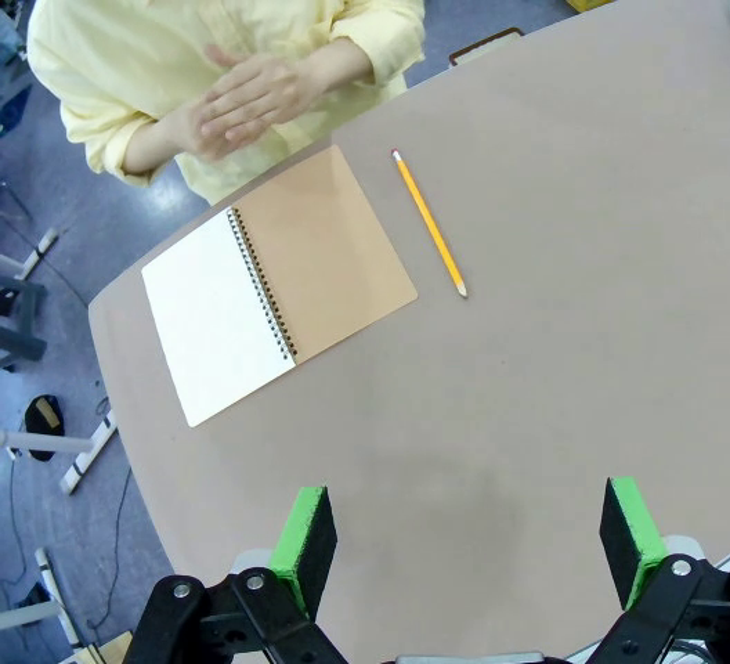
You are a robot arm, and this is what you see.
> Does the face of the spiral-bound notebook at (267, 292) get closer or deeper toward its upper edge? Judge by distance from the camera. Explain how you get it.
Normal (right, down, forward): (-0.27, -0.20, -0.94)
Result: deeper
